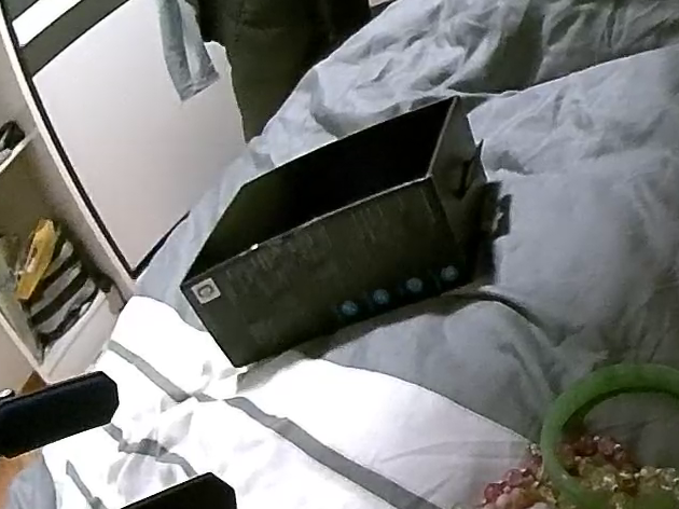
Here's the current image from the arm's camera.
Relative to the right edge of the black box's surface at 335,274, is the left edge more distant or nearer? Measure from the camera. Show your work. Normal (right, down, forward): (-0.21, 0.56, -0.80)
Result: More distant.
